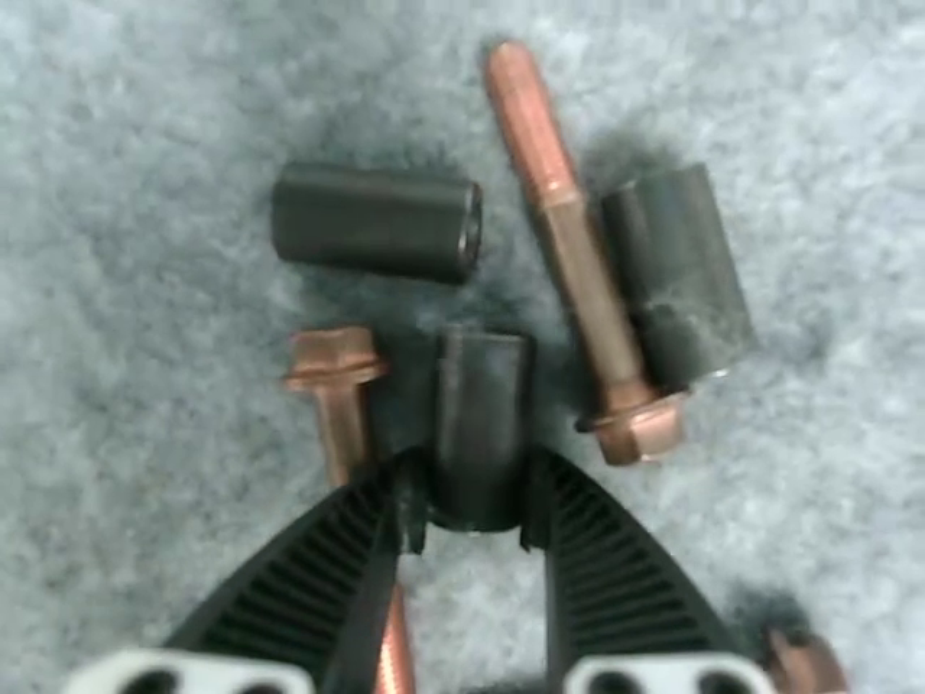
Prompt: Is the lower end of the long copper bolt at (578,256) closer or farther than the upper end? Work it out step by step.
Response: Ends: lower (652,456); upper (501,43)
Axis, upper to lower (right, down, forward): (0.32, 0.94, -0.11)
Result: Closer.

